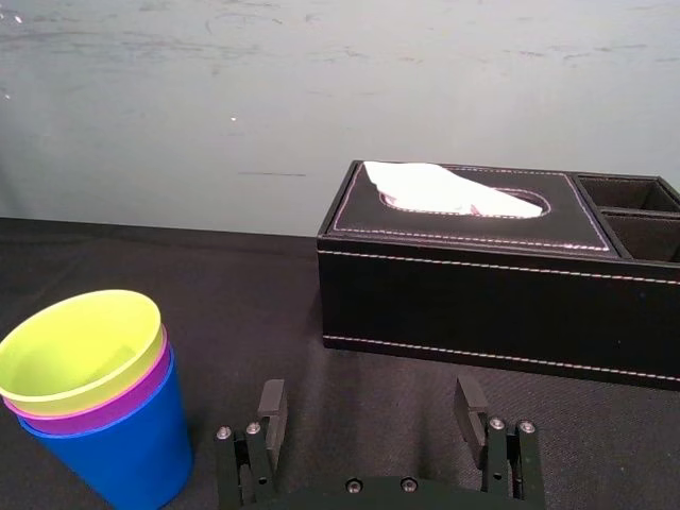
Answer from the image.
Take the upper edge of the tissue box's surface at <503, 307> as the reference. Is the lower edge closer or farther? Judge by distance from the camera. Farther.
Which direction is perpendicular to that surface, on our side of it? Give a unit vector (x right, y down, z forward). x=-0.20, y=0.56, z=-0.80
